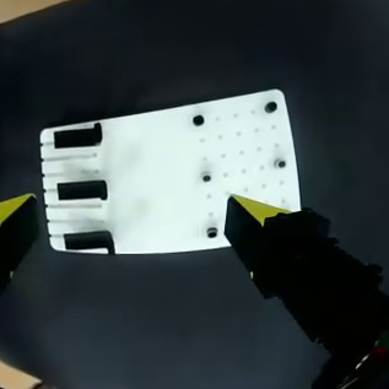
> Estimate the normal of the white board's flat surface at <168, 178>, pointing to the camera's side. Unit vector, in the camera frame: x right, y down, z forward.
[-0.05, 0.13, -0.99]
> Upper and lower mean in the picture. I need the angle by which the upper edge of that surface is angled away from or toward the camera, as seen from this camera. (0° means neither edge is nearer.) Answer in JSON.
{"direction": "toward", "degrees": 4}
